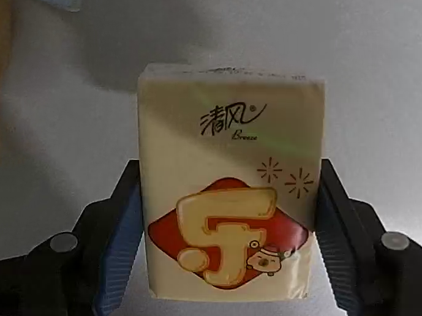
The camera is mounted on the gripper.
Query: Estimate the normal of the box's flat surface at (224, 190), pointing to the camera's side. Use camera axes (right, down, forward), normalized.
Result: [-0.06, 0.27, -0.96]
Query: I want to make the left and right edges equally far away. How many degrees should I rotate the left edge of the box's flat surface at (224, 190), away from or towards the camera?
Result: turn it 2 degrees towards the camera
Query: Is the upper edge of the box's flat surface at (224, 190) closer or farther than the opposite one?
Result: closer
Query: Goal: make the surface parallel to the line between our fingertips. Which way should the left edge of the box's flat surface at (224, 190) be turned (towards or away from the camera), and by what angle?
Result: turn it 1 degree towards the camera
